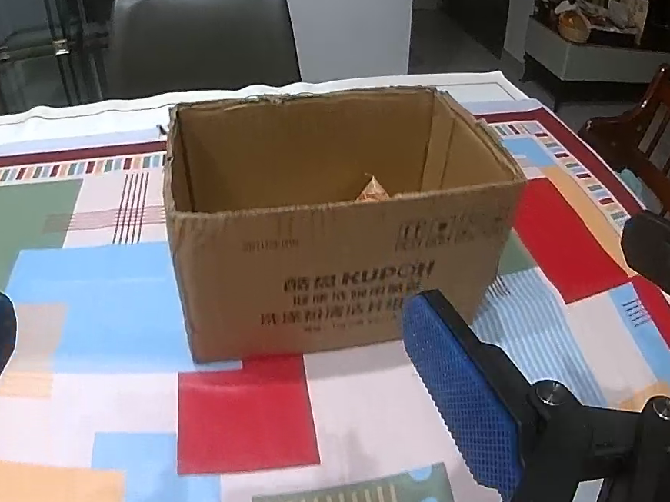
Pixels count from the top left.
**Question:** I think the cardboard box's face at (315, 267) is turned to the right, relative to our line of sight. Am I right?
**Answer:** yes

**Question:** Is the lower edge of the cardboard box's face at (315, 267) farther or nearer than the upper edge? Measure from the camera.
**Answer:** farther

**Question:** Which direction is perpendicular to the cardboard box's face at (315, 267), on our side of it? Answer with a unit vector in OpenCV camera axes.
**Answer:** (0.21, 0.69, -0.69)

